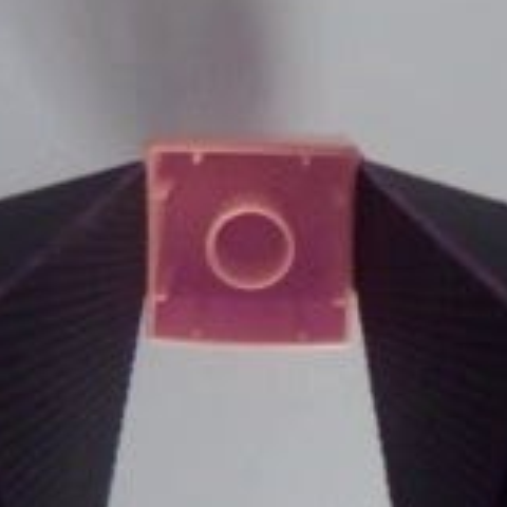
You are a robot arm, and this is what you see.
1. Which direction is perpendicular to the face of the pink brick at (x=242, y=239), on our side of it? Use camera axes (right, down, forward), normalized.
(-0.02, 0.36, -0.93)
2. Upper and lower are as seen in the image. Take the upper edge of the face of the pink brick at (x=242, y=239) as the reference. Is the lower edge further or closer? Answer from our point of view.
further
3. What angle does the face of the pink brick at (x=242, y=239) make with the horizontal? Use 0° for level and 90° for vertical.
4°
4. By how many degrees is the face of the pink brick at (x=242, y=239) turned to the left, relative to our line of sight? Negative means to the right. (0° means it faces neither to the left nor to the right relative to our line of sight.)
2
